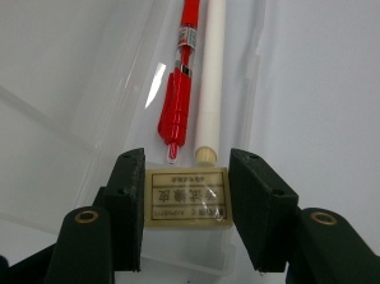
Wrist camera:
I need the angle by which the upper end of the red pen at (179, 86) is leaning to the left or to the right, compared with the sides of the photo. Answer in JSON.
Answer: {"direction": "right", "degrees": 9}
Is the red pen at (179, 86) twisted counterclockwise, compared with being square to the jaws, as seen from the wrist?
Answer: No
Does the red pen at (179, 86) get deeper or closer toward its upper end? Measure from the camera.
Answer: Deeper
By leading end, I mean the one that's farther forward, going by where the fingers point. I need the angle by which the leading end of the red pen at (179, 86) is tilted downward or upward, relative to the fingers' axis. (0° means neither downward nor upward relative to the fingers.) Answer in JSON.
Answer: {"direction": "up", "degrees": 49}
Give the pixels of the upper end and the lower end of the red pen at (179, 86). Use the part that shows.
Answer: (193, 0) and (167, 162)
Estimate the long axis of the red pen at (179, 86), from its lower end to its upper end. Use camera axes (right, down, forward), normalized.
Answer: [0.11, -0.90, 0.43]
